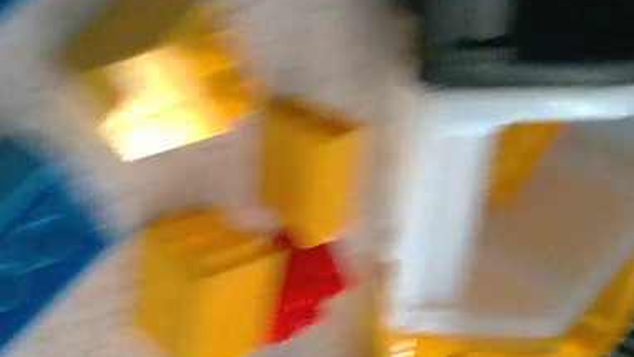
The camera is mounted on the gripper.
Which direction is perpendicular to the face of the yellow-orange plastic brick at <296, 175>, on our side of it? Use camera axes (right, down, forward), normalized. (-0.67, 0.32, -0.67)
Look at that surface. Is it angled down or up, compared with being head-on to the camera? down
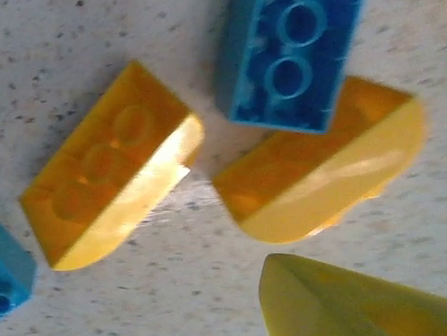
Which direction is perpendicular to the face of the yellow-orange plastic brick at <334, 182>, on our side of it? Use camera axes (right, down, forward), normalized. (0.29, 0.38, -0.88)
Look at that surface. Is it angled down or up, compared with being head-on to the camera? down
